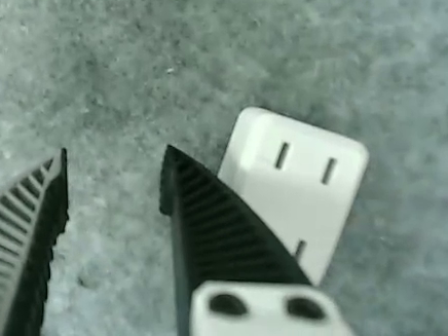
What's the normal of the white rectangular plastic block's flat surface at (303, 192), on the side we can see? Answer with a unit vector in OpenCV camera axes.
x=0.11, y=0.32, z=-0.94
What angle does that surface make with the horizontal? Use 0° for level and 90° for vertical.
3°.
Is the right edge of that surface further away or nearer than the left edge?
Further away.
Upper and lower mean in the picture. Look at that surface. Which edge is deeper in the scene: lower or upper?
Lower.
